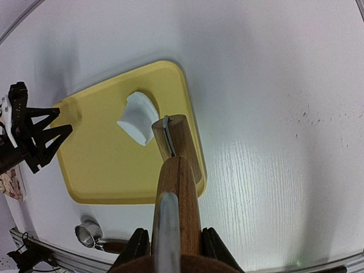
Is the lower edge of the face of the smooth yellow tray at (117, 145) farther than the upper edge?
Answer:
Yes.
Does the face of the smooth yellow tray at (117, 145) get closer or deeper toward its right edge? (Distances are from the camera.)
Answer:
Closer.
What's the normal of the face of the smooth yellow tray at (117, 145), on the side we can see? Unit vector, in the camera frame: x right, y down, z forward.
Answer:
x=-0.26, y=0.15, z=-0.95
